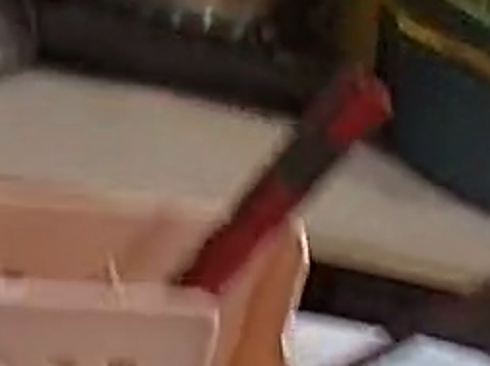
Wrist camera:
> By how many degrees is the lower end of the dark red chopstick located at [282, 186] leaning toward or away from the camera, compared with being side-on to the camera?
7° away from the camera.
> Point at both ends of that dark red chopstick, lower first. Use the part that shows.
[187, 296] and [376, 77]
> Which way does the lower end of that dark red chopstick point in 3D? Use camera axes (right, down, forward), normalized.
[-0.64, 0.75, 0.15]
